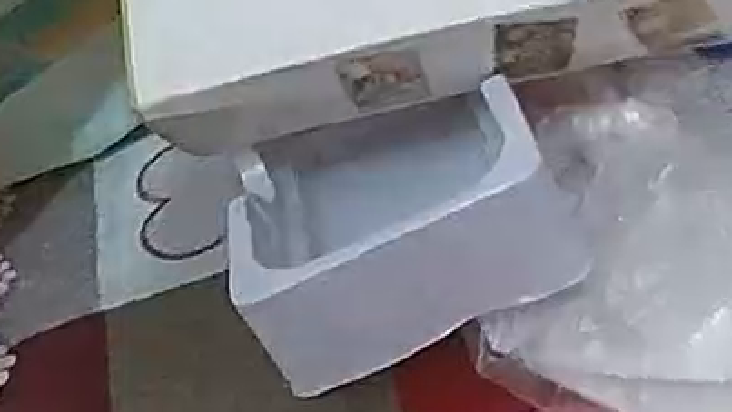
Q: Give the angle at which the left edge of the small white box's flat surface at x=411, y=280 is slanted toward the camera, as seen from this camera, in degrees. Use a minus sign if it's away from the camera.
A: 9
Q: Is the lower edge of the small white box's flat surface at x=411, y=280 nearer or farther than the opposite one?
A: farther
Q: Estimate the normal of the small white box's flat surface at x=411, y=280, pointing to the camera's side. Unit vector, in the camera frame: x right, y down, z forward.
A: [0.10, 0.51, -0.85]
